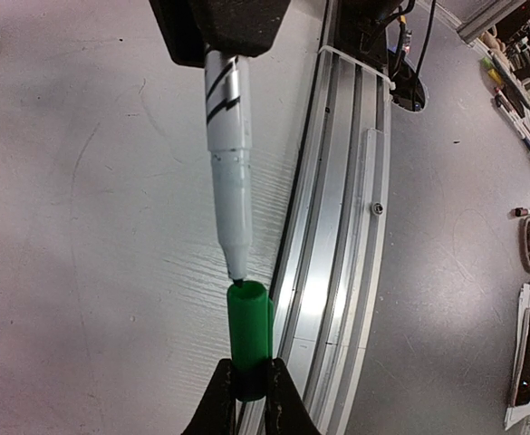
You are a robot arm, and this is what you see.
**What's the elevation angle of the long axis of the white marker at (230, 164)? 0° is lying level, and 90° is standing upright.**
26 degrees

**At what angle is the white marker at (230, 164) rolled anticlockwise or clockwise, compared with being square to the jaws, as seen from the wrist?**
Anticlockwise by 2 degrees

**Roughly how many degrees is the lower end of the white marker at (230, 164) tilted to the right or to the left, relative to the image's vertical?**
Right by 3 degrees

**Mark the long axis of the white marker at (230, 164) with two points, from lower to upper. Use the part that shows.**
(237, 280) and (225, 48)

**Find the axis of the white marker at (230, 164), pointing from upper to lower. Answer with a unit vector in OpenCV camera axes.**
(0.03, 0.97, 0.25)

